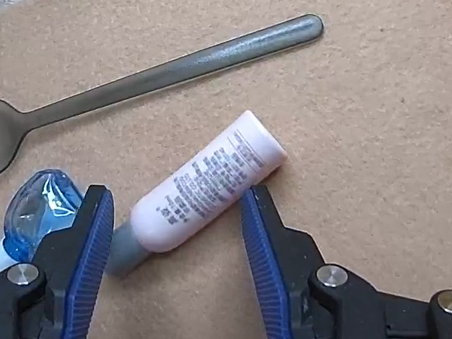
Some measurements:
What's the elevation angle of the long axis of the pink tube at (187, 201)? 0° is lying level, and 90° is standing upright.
7°
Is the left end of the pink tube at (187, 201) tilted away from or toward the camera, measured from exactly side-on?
away from the camera
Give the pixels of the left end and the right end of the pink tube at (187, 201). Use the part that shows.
(103, 268) and (268, 130)
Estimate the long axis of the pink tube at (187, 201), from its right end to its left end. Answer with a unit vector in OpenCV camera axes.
x=-0.73, y=0.64, z=0.23
